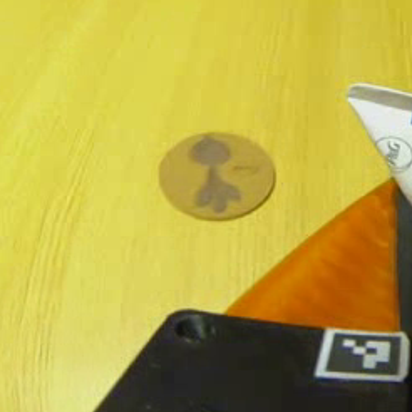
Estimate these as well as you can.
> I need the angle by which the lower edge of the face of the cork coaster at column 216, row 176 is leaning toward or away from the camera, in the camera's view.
33° toward
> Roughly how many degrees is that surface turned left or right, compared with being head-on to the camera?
7° left
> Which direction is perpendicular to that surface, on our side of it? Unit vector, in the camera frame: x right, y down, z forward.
(-0.13, -0.49, -0.86)
